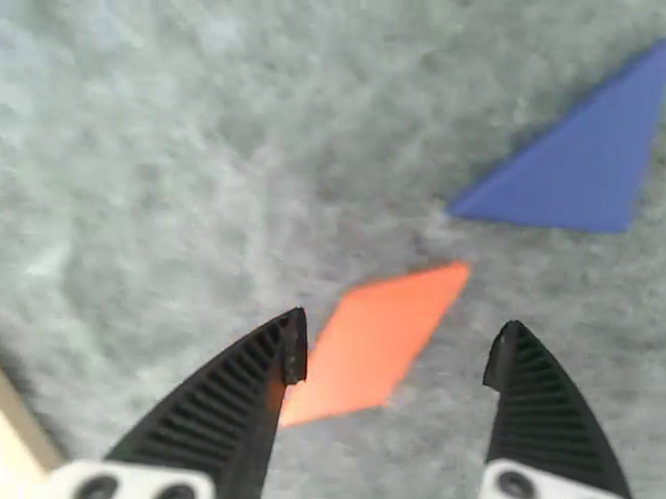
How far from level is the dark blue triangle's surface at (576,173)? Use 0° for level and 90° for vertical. 0 degrees
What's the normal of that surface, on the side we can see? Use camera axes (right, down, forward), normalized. x=-0.07, y=0.23, z=-0.97
